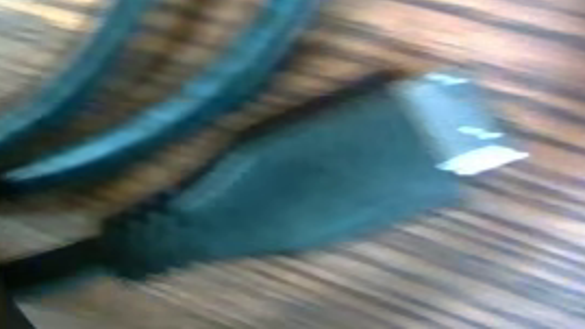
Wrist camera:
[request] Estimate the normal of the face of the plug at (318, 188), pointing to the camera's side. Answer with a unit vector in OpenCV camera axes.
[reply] [0.12, 0.31, -0.94]
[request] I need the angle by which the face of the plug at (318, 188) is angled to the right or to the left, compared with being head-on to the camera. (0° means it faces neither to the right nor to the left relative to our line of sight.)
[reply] 9° right
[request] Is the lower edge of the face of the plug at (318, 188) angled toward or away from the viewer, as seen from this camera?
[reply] Away
